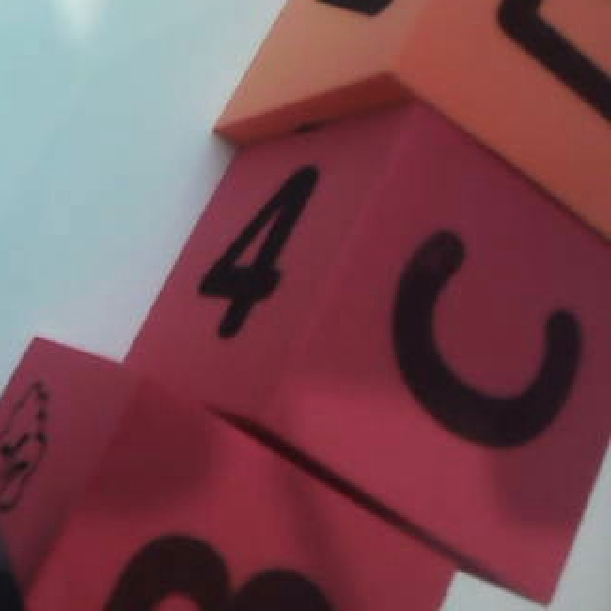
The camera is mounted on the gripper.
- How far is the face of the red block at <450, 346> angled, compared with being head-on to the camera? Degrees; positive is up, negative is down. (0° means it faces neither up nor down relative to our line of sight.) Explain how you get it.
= Normal (right, down, forward): x=0.57, y=0.03, z=-0.82
Result: -4
